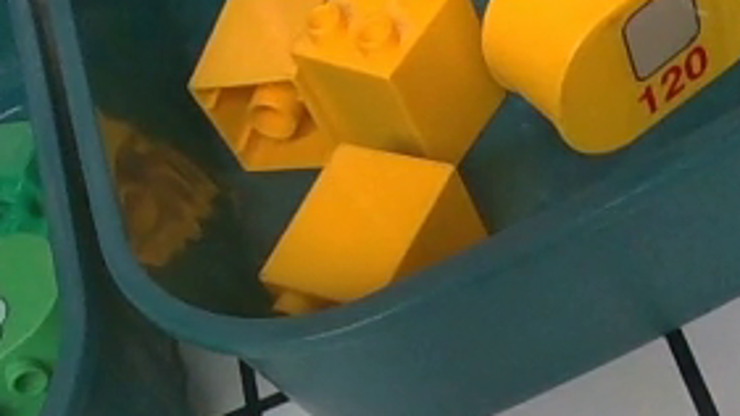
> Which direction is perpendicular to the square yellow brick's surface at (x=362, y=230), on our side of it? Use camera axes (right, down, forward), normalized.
(-0.37, -0.59, -0.72)
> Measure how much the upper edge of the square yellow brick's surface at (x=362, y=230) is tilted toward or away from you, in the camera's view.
away by 38°
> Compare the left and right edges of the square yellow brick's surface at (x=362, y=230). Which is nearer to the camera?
right
